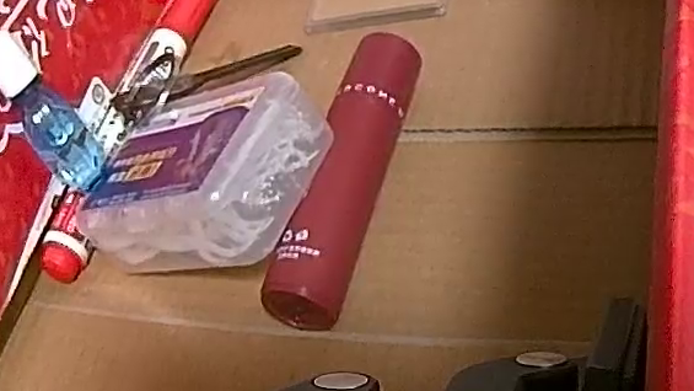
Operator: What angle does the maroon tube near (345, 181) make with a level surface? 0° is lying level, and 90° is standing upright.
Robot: 2°
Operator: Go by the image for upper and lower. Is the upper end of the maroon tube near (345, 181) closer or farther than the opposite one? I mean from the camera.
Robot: Farther
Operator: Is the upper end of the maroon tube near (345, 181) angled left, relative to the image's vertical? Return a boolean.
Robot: False
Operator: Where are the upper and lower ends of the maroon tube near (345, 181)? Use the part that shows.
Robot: (401, 37) and (295, 327)
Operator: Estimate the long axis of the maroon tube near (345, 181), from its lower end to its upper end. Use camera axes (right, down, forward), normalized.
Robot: x=0.28, y=-0.74, z=0.61
